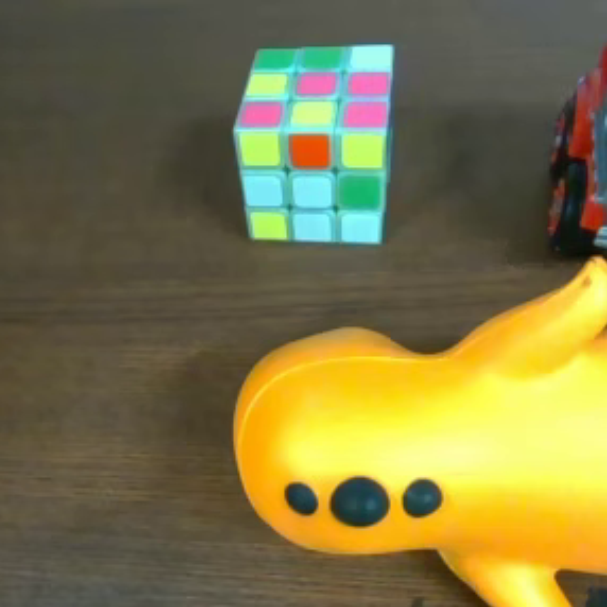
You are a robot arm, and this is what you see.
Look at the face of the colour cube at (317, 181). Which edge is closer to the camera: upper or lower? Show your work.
Normal (right, down, forward): (-0.12, 0.75, -0.65)
Result: upper
